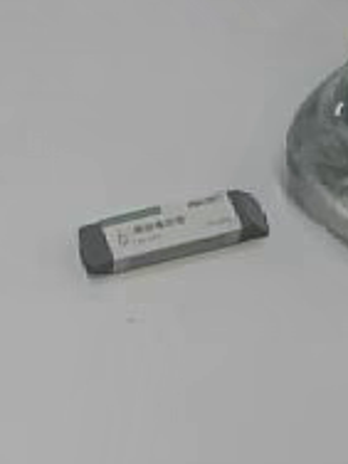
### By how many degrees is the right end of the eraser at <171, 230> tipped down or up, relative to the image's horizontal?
14 deg up

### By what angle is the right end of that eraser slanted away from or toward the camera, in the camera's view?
17 deg away

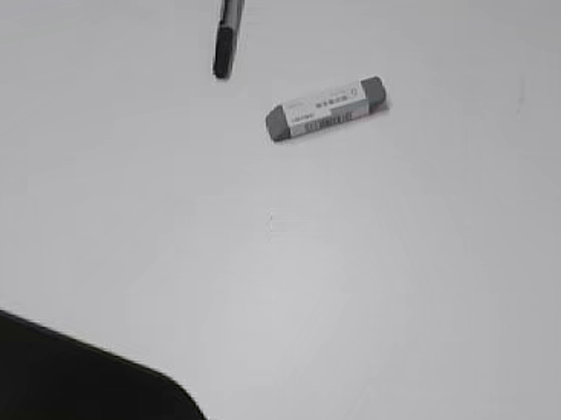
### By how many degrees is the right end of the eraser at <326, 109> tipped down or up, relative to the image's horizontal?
17 deg up

